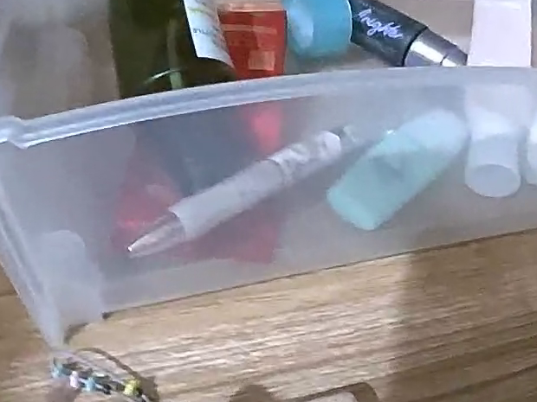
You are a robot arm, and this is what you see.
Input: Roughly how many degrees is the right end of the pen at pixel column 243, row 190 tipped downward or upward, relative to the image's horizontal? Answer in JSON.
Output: {"direction": "up", "degrees": 28}
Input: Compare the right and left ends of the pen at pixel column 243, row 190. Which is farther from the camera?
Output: left
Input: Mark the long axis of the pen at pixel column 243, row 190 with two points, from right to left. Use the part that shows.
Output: column 360, row 131 and column 129, row 254
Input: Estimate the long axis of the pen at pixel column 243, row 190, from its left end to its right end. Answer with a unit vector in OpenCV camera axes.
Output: x=0.88, y=-0.45, z=-0.14
